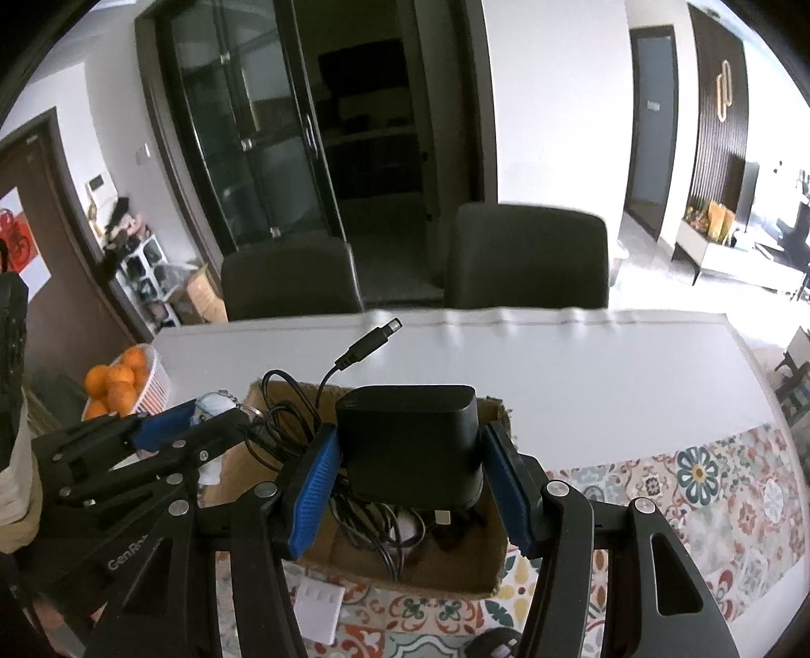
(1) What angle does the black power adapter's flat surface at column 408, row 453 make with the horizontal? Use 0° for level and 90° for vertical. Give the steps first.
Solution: Normal (right, down, forward): (-0.28, 0.13, -0.95)
Up: (-0.14, -0.73, -0.67)
Result: 54°
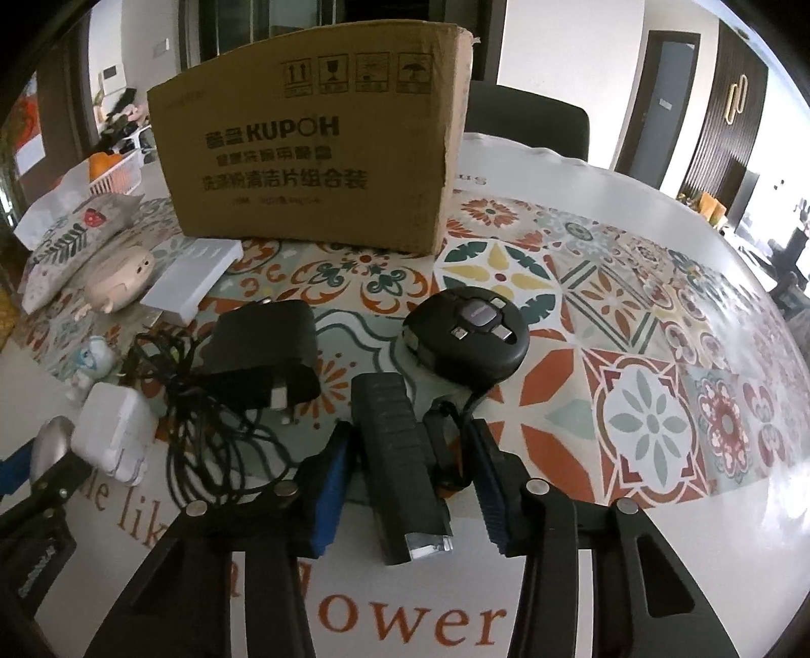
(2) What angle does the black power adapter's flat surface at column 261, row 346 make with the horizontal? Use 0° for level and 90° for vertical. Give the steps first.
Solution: Normal (right, down, forward): (0.03, -0.68, -0.73)
Up: (0.03, -0.66, -0.75)
Result: 2°
